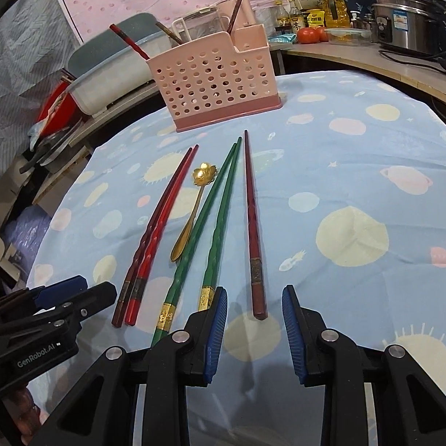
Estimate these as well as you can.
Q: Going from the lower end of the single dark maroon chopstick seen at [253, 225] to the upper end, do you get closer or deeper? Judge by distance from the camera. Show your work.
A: Ends: upper [246, 130]; lower [260, 320]
Axis, lower to upper (right, down, forward): x=0.03, y=-0.74, z=0.67
Result: deeper
